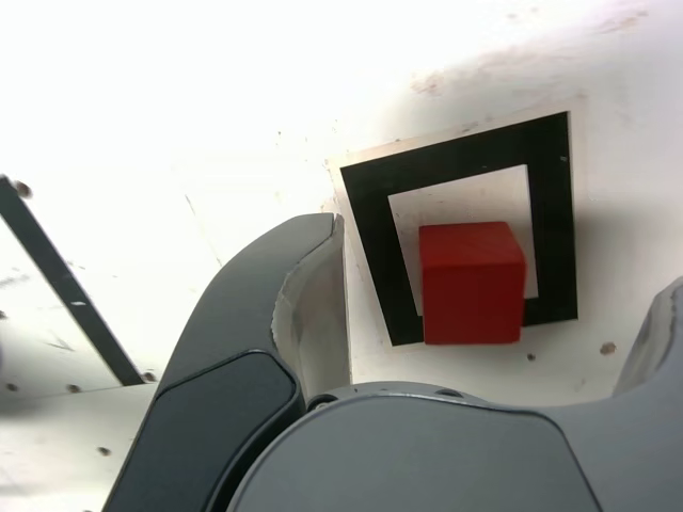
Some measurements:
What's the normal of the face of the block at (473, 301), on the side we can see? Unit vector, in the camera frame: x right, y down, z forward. [-0.12, 0.49, -0.87]
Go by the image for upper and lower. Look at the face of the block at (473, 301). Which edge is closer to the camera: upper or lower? upper
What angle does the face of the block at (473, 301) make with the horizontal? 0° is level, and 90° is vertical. 1 degree
